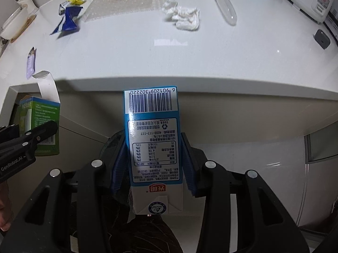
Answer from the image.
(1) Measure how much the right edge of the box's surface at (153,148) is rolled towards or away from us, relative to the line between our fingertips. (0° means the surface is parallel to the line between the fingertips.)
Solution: 0°
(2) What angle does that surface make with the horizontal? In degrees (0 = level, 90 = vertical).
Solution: 17°
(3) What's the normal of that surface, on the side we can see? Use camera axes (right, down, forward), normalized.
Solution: [0.09, 0.02, -1.00]
